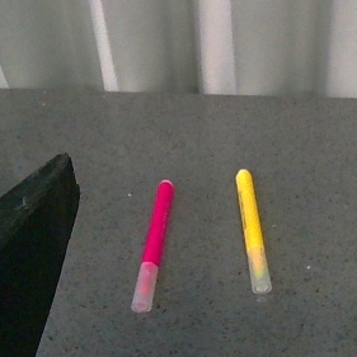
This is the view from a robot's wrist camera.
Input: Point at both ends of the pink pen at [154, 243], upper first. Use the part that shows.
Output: [168, 180] and [139, 312]
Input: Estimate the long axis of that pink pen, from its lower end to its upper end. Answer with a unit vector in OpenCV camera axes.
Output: [0.14, -0.71, 0.69]
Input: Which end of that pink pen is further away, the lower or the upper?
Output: The upper end.
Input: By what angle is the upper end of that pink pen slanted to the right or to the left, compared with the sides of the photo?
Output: To the right by 12°.
